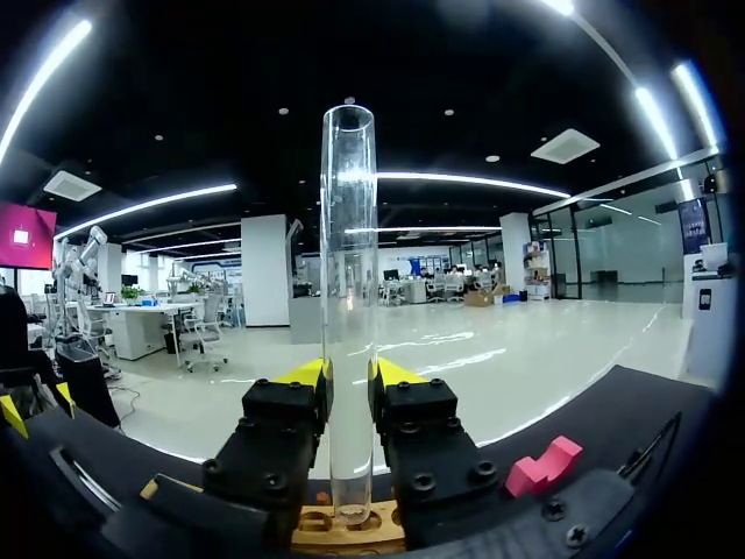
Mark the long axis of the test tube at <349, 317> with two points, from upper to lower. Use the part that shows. <347, 104> and <356, 525>
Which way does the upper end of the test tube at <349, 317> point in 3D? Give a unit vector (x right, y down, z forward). (-0.02, -1.00, 0.05)
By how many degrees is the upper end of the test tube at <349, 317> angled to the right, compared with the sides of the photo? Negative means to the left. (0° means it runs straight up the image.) -1
